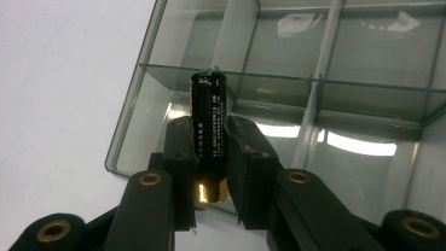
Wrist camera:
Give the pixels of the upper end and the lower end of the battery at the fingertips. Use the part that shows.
[205, 72] and [213, 202]
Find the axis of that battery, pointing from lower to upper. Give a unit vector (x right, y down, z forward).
(-0.06, -1.00, 0.00)
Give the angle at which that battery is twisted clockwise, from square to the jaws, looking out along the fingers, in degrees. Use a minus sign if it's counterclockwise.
-4
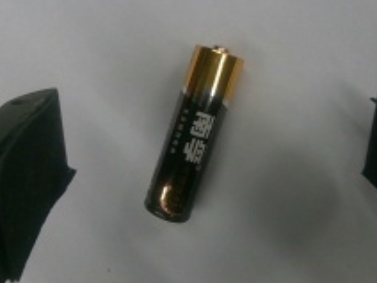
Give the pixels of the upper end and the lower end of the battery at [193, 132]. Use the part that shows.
[223, 47] and [162, 219]
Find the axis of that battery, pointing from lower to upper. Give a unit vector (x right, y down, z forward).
(0.33, -0.93, -0.16)
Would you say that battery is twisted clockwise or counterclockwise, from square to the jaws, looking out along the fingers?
clockwise
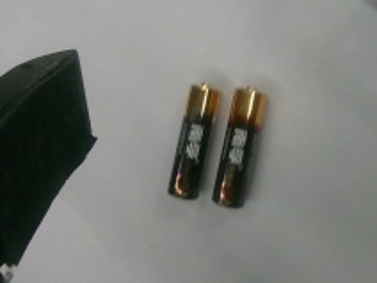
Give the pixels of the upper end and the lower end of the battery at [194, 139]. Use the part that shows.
[207, 84] and [180, 197]
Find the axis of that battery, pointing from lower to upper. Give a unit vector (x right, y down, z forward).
(0.22, -0.97, -0.12)
